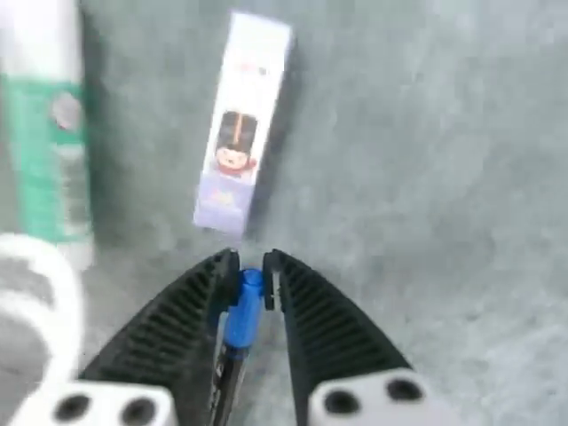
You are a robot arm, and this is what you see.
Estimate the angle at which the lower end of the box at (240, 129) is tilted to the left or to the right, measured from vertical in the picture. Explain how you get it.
Ends: lower (217, 231); upper (265, 18)
Result: 13 deg left

